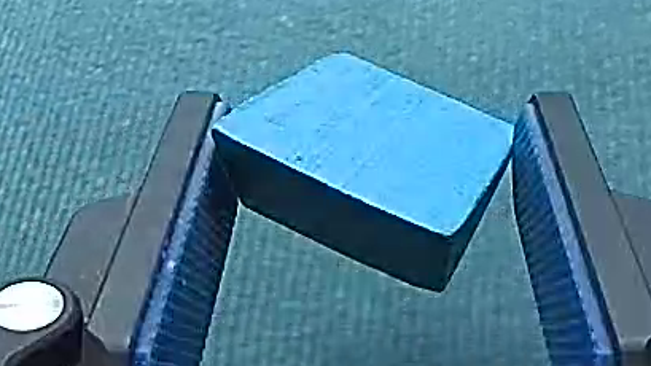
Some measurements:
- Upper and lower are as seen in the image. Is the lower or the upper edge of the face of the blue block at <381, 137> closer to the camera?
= Lower.
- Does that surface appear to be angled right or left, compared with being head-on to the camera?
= Right.
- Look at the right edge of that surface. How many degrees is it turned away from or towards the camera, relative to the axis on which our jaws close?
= Away by 9°.
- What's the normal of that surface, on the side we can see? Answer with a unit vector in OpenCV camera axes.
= (0.12, -0.73, -0.67)
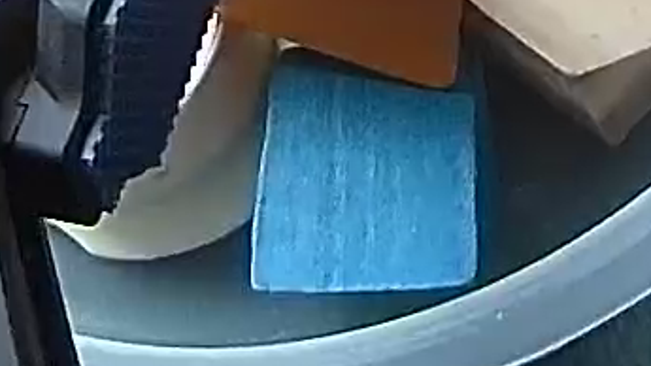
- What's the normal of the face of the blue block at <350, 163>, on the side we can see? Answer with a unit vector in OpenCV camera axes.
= (-0.35, -0.36, -0.86)
